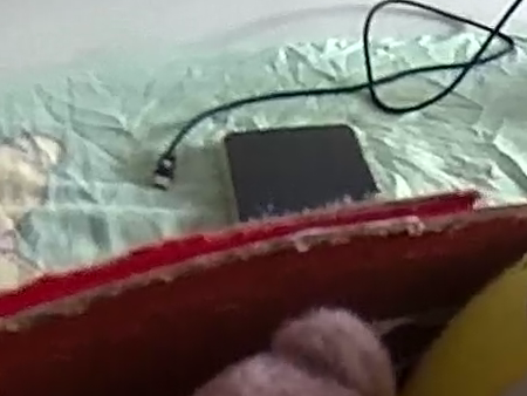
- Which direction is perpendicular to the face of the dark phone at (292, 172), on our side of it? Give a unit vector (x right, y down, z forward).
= (0.03, -0.84, -0.54)
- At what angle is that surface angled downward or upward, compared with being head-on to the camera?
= upward by 59 degrees
